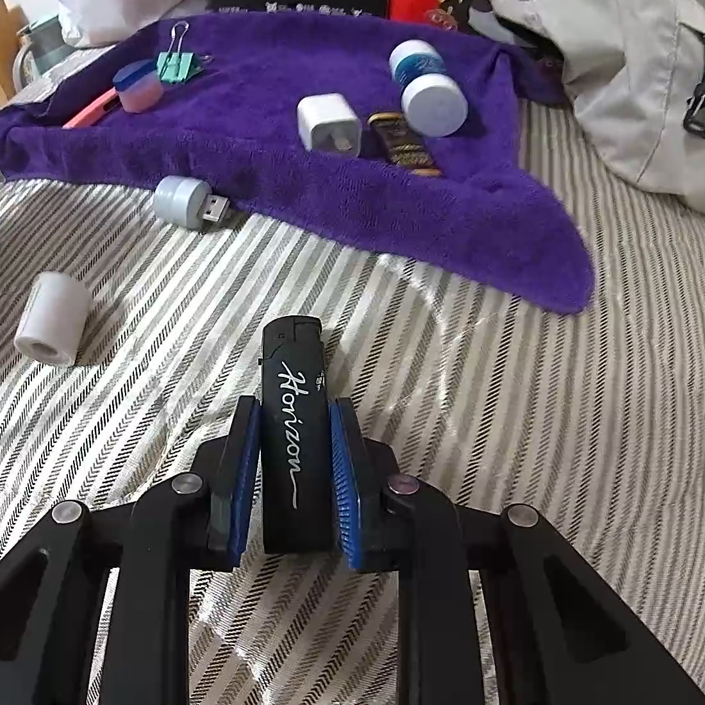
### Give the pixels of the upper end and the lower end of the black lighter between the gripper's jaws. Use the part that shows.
x=291, y=316 and x=301, y=553

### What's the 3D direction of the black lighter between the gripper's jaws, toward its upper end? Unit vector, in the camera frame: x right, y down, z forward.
x=-0.11, y=-0.88, z=0.46

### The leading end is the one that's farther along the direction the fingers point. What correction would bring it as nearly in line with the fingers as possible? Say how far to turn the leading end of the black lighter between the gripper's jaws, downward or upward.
Turn it downward by 41 degrees.

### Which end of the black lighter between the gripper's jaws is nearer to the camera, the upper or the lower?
The lower end.

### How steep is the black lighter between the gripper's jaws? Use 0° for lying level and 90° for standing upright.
2 degrees.

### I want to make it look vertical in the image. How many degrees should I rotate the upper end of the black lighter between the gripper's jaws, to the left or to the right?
Turn it to the right by 2 degrees.

